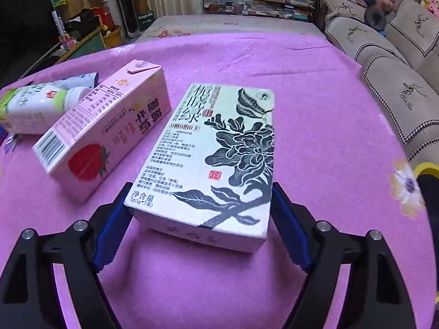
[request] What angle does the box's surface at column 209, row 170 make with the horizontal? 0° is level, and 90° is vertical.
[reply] 6 deg
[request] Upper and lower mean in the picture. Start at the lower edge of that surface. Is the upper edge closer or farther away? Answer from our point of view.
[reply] farther away
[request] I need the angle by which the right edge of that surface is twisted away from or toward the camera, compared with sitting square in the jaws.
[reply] 4 deg toward
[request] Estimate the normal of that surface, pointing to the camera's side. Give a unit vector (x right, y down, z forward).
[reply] x=0.01, y=-0.56, z=-0.83
